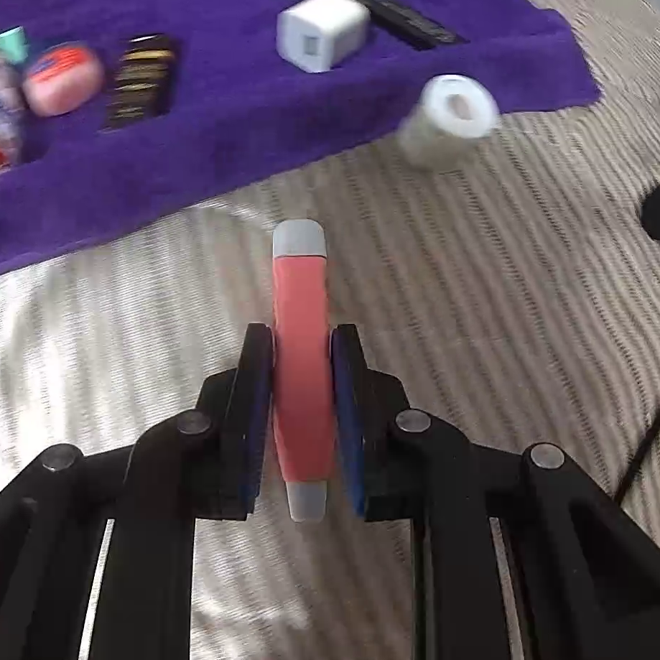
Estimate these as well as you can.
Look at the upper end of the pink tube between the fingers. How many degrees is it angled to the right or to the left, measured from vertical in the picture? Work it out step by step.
Ends: upper (298, 219); lower (307, 521)
Result: Left by 2 deg
